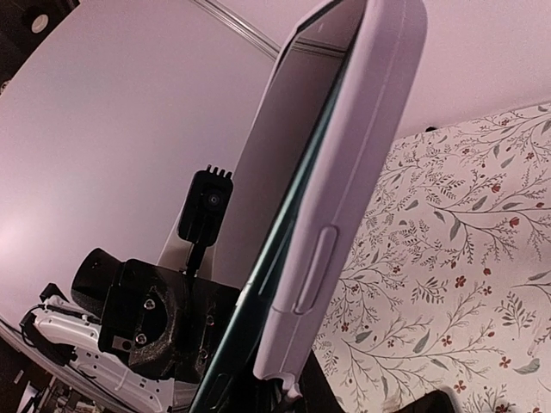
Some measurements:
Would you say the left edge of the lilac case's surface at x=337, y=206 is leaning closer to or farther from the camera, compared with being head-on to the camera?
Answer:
Closer to the camera.
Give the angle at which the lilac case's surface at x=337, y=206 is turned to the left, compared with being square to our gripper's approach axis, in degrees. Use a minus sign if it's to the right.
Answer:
-7
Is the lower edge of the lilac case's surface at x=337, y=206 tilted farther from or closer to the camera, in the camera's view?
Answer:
Farther from the camera.
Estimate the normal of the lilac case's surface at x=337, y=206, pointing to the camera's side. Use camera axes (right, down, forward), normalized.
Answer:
(0.12, 0.26, -0.96)
